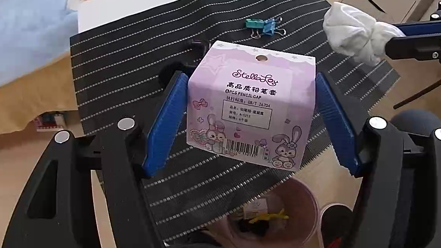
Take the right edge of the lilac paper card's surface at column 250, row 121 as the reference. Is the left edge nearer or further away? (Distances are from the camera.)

Further away.

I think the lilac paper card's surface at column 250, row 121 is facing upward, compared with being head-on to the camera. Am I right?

No.

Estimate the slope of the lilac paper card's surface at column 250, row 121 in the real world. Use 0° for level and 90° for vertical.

46°.

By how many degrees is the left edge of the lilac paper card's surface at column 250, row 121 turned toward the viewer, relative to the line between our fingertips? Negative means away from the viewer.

-11

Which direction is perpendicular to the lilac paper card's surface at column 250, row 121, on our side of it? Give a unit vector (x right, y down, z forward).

[-0.30, 0.38, -0.88]

